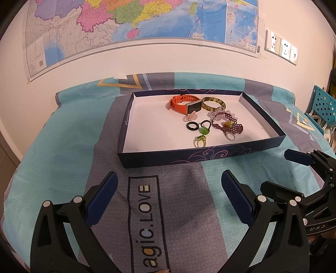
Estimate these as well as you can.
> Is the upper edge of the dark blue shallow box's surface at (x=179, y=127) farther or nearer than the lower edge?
farther
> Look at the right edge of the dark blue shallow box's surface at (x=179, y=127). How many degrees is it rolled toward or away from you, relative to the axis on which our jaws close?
0 deg
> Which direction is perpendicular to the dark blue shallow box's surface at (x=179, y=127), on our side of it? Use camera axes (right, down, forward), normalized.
(0.00, -0.71, -0.70)
